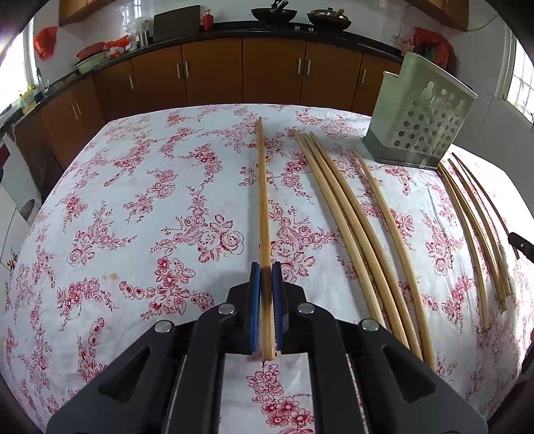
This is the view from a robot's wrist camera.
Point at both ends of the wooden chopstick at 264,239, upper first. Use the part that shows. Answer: 260,117 and 269,360
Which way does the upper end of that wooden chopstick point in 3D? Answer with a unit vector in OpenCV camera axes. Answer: x=-0.04, y=-0.78, z=0.62
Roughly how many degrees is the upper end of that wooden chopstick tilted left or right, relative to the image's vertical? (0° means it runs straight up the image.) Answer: 2 degrees left
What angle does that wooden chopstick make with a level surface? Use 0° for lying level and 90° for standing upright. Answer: 1 degree
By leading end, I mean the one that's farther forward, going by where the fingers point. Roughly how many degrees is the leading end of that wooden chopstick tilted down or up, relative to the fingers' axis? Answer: 36 degrees up
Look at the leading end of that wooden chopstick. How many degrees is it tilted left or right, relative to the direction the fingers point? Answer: 2 degrees left
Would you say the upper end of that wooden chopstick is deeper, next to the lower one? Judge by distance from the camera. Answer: Yes
